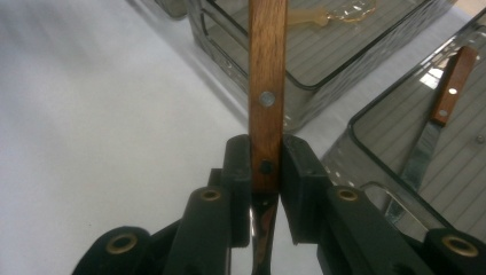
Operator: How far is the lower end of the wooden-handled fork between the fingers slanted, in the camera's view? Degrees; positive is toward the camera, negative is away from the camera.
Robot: -9
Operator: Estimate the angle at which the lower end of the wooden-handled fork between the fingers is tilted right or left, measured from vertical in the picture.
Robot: left by 1 degree
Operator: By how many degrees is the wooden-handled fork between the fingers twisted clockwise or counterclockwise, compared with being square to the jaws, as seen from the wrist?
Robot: 0 degrees
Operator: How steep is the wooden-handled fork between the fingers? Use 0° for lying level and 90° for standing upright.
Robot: 29 degrees
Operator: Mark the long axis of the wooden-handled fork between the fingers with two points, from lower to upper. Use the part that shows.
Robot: (263, 273) and (268, 0)
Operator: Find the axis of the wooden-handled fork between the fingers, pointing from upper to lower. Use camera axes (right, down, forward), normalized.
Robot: x=-0.01, y=0.99, z=0.12
